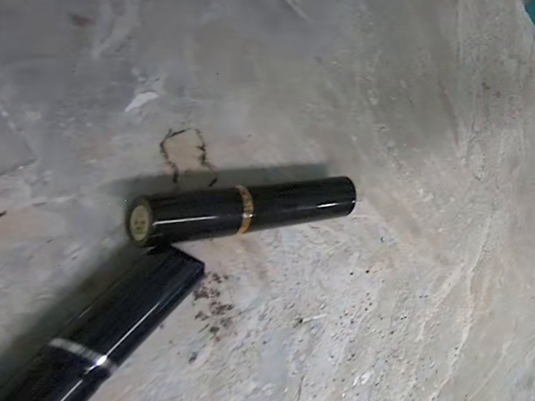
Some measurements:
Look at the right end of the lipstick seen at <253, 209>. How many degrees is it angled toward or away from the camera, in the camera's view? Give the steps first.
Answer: Ends: right <355, 195>; left <127, 226>
Axis, left to right (right, down, forward): x=0.89, y=-0.07, z=0.46
Result: Away by 27°
